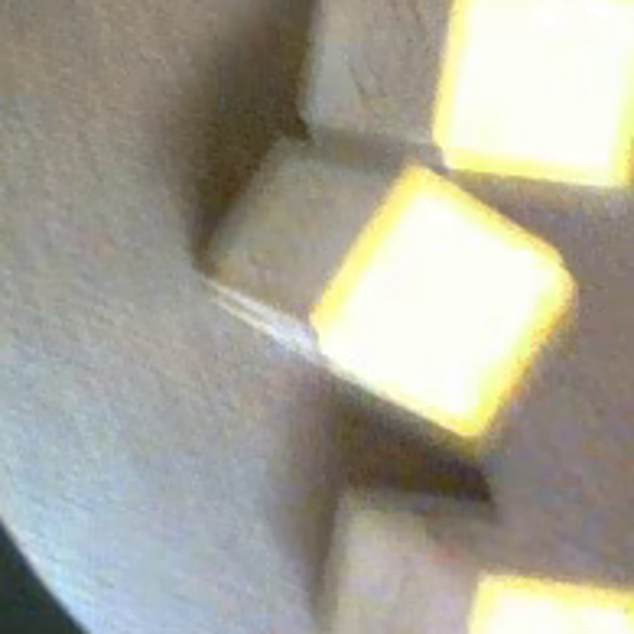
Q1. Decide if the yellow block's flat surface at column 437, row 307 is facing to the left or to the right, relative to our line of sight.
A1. Right.

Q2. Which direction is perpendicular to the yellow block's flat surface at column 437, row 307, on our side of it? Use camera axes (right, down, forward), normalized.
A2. (0.47, 0.14, -0.87)

